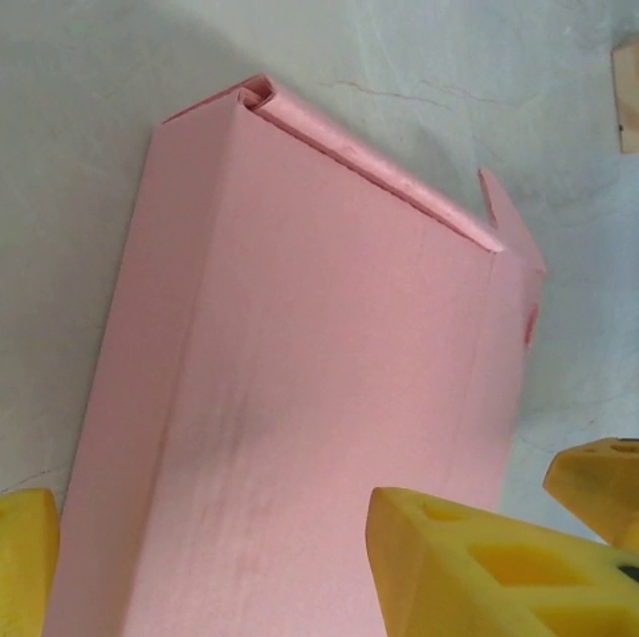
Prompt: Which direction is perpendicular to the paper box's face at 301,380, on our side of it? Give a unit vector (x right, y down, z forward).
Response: [0.74, 0.09, -0.67]

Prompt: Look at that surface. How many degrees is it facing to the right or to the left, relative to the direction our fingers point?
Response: to the right by 37°

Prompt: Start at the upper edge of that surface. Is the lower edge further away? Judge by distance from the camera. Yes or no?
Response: yes

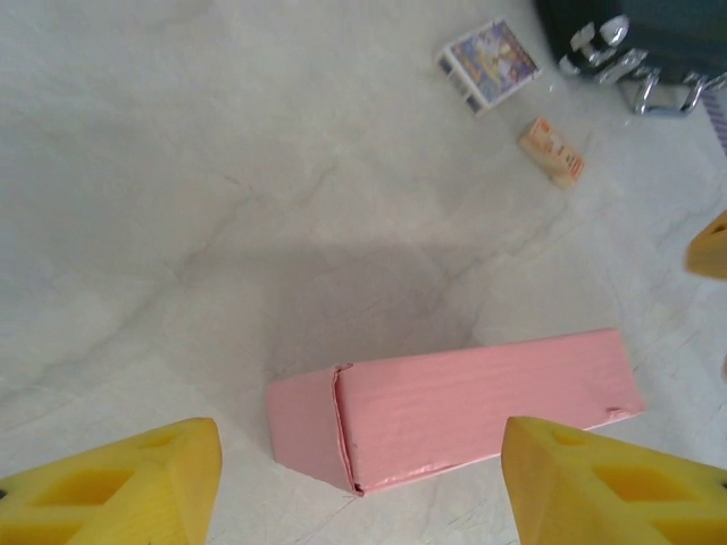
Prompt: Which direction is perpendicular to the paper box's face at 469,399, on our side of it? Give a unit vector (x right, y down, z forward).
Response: [0.42, -0.29, -0.86]

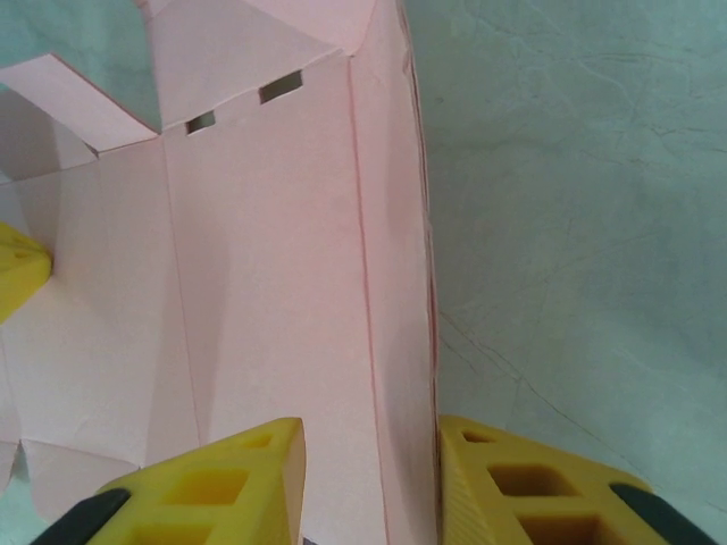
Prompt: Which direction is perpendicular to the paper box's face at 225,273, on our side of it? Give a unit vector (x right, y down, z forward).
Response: [-0.44, 0.12, -0.89]

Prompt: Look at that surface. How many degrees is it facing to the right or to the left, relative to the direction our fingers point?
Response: to the left by 27°

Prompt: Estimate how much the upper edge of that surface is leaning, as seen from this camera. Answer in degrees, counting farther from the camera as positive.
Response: -9

